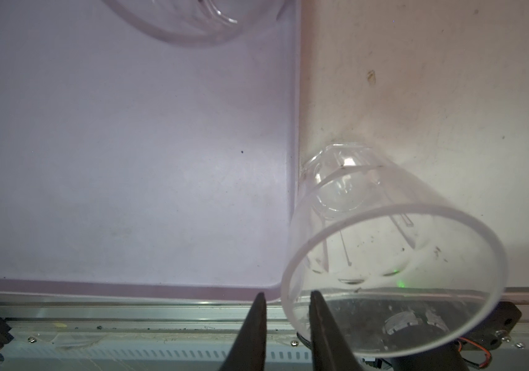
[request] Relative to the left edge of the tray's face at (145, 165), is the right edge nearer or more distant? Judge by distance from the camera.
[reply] nearer
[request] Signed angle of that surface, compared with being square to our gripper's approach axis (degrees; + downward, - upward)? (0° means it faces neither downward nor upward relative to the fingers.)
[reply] 1
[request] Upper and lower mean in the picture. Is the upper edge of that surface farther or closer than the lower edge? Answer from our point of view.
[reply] closer
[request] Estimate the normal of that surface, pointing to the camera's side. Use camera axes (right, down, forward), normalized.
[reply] [-0.15, 0.46, -0.88]
